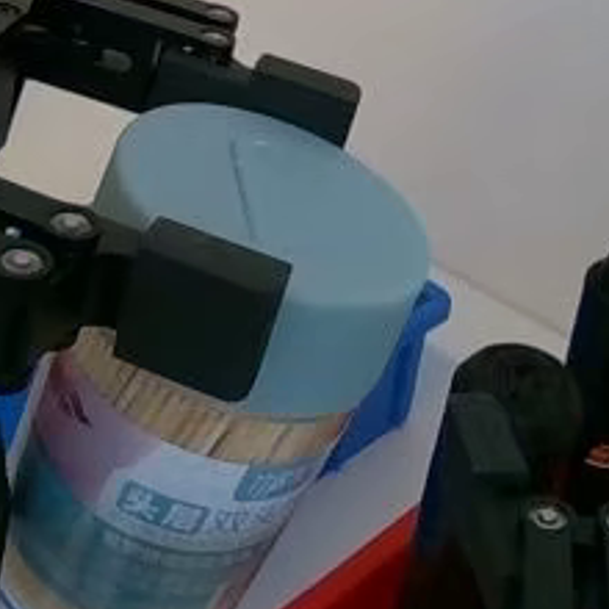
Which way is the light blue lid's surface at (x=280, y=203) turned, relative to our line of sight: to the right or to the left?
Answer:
To the right.
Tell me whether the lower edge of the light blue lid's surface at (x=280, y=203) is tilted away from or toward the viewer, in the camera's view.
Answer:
Toward the viewer.
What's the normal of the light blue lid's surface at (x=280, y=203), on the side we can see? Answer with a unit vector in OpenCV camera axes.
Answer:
(0.30, -0.77, -0.57)
